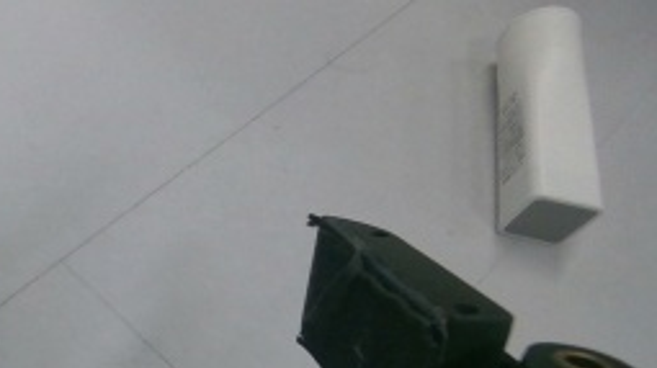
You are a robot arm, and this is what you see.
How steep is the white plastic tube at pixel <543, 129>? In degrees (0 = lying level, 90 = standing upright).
4°

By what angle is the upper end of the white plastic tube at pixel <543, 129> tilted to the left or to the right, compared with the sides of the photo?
left by 1°

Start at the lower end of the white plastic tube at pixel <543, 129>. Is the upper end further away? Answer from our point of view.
yes

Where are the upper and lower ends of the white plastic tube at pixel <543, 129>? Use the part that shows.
<542, 8> and <546, 241>

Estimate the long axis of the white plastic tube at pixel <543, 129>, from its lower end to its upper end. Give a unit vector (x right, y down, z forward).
x=0.10, y=-0.76, z=0.64

